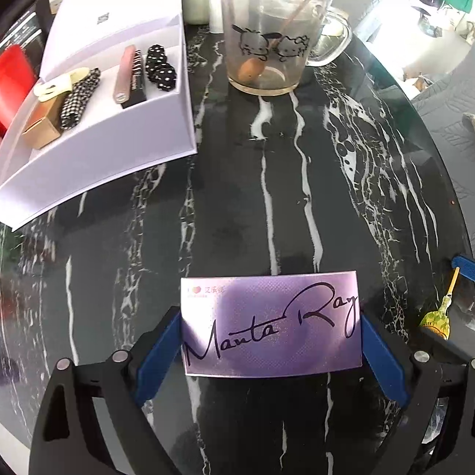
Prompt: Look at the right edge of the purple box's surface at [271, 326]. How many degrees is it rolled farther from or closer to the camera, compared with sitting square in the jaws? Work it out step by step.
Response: Normal (right, down, forward): (-0.11, -0.27, -0.96)
Line between the fingertips: (0.99, 0.00, -0.12)
Result: 1° farther from the camera

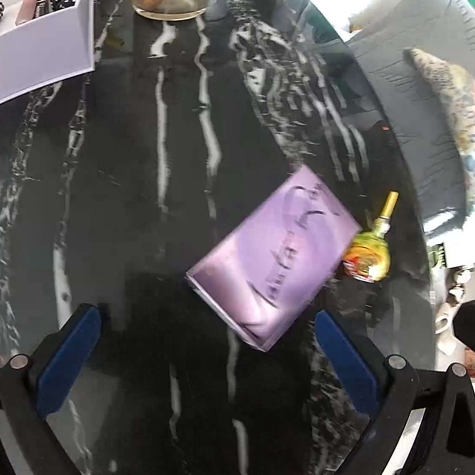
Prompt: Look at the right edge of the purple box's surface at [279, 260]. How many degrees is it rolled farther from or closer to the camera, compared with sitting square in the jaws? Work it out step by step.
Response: Normal (right, down, forward): (0.28, -0.20, -0.94)
Line between the fingertips: (0.99, 0.00, 0.14)
Result: 8° farther from the camera

